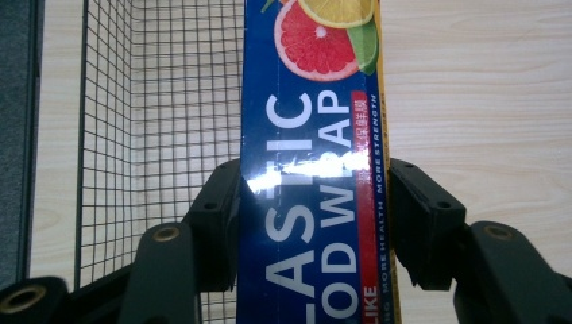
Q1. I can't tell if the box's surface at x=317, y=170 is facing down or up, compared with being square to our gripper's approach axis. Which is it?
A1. up

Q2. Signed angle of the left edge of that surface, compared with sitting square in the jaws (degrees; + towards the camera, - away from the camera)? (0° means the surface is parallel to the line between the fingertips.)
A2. -1

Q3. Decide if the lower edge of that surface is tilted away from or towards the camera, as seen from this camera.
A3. towards

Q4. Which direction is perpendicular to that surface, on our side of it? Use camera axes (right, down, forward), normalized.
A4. x=-0.02, y=-0.22, z=-0.98

